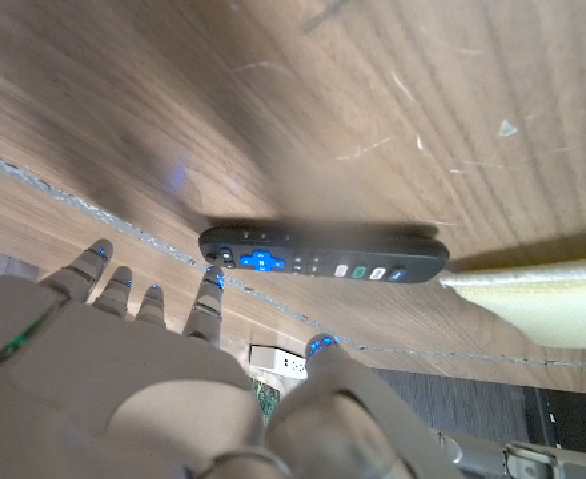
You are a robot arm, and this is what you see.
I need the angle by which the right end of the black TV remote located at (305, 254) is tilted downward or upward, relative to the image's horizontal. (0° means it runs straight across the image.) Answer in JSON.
{"direction": "down", "degrees": 5}
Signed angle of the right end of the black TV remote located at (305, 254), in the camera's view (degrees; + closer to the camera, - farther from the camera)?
0
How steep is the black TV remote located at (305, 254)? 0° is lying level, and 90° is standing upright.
2°
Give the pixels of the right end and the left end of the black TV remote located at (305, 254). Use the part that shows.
(447, 267) and (199, 245)
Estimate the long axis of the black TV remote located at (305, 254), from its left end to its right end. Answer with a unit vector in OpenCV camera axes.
[1.00, 0.08, -0.04]
